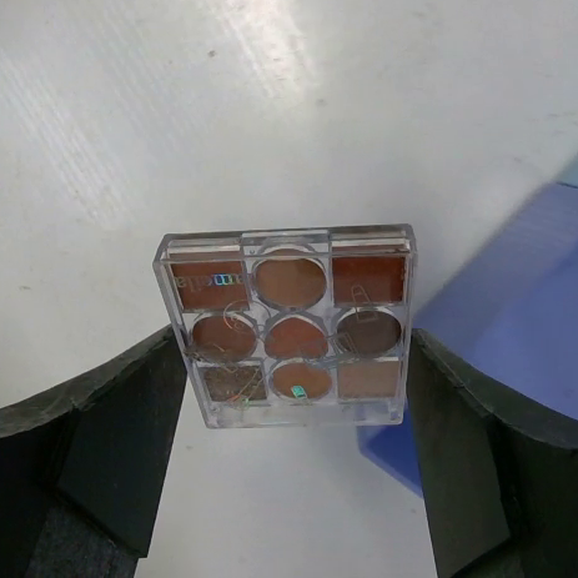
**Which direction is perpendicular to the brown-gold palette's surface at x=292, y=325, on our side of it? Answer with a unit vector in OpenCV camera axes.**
x=-0.06, y=0.59, z=-0.81

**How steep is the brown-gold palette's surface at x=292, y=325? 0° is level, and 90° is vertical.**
17°.

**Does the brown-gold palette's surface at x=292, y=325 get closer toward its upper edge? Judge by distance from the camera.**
Yes.

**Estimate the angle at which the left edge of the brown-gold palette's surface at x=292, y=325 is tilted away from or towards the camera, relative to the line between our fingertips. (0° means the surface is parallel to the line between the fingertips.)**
1° away.

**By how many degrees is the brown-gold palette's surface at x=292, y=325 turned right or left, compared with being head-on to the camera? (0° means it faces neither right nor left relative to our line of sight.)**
4° left.

